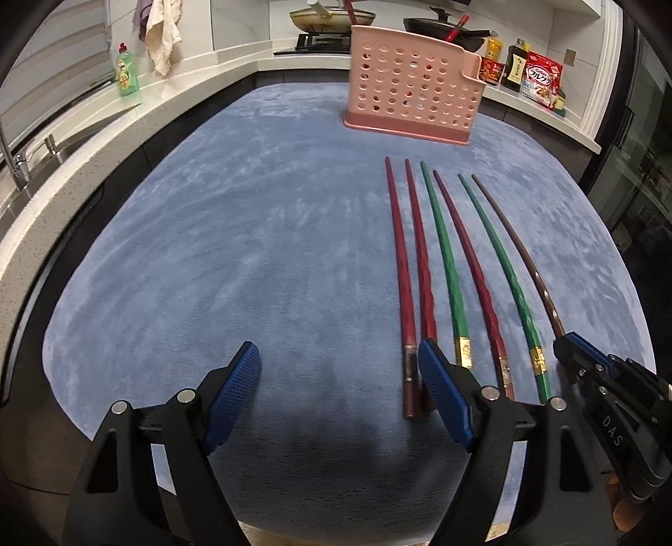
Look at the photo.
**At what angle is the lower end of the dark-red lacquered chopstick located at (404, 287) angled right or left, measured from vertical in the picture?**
5 degrees right

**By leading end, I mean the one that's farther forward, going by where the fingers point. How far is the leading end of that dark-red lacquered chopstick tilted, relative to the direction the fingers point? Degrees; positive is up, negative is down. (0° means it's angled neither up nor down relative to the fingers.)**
39

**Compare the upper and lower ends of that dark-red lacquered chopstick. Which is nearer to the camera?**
Lower

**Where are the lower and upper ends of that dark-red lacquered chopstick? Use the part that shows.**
(410, 419) and (386, 157)

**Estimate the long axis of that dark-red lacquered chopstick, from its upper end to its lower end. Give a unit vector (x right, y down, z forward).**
(-0.07, 0.81, -0.59)

